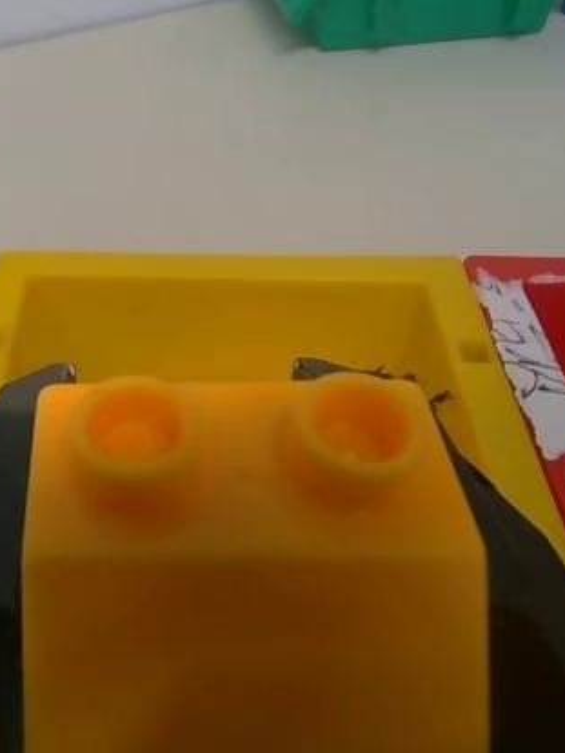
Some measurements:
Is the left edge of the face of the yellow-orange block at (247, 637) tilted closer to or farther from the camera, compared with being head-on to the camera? Closer
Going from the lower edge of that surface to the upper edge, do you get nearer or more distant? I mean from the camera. Nearer
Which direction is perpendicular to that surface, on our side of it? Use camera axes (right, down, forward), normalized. [0.20, 0.10, -0.97]
